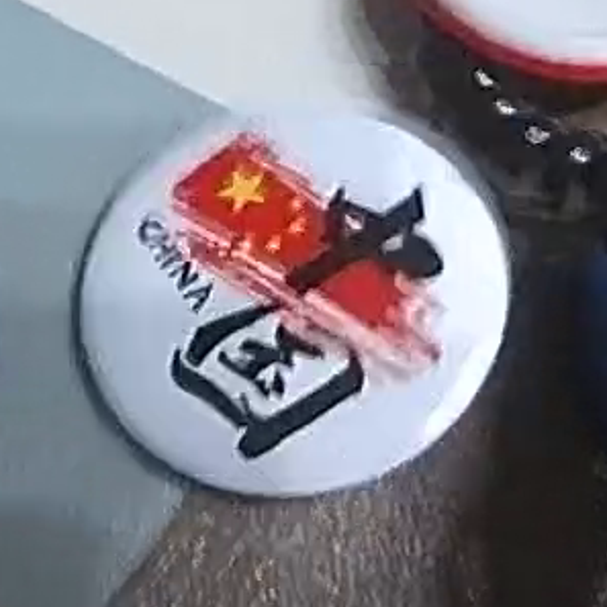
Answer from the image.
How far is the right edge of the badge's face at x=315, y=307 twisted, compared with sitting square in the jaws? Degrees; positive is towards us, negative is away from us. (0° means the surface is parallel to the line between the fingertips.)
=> 8
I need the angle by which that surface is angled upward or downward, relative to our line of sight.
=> 20° up
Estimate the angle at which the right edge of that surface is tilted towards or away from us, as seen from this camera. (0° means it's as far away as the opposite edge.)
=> 6° towards
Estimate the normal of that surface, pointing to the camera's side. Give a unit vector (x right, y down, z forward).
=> [-0.11, -0.34, -0.93]
